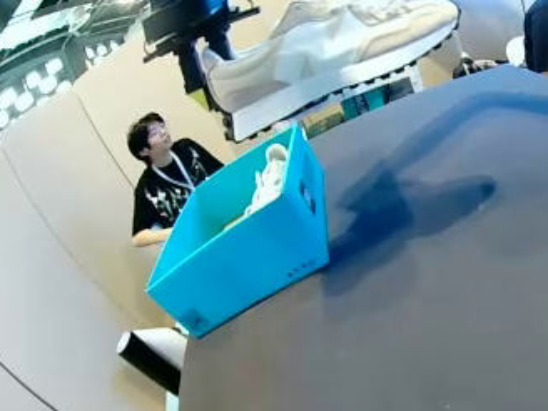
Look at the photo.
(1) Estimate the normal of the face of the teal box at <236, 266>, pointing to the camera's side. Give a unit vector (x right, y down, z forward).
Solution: [-0.05, 0.49, -0.87]
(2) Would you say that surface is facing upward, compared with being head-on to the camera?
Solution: no
